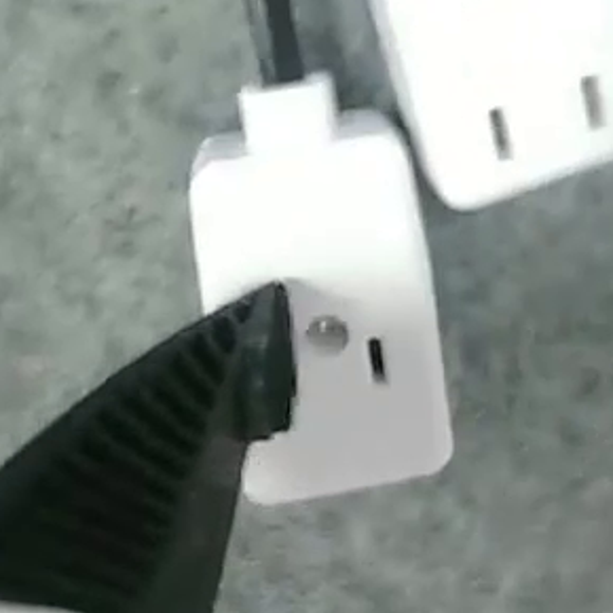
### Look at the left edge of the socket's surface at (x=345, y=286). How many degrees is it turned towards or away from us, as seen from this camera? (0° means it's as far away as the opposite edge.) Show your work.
Normal (right, down, forward): x=0.04, y=0.34, z=-0.94
Result: towards us by 5°

